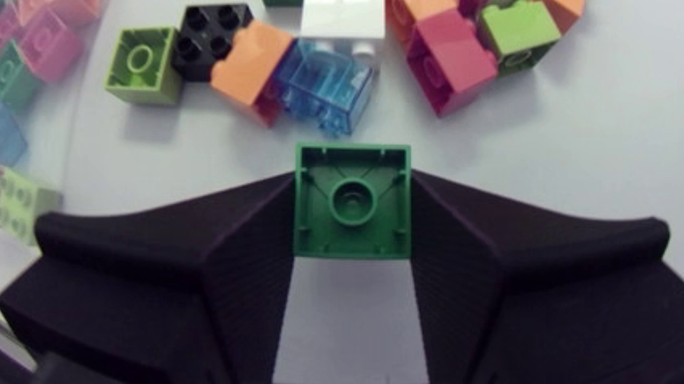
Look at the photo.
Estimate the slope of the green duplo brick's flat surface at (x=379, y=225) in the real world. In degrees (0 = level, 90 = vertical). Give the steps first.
Normal (right, down, forward): x=-0.03, y=-0.13, z=-0.99
Up: x=-0.04, y=-0.09, z=-1.00
Result: 2°.
